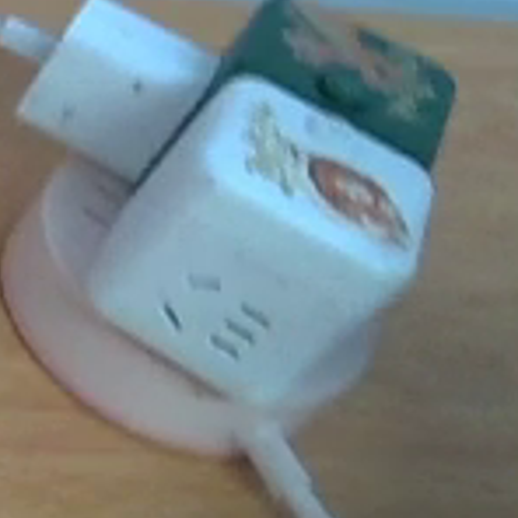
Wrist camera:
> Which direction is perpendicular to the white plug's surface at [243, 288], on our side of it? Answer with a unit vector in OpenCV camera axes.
x=-0.14, y=0.61, z=-0.78
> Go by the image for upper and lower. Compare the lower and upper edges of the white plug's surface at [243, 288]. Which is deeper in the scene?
Lower.
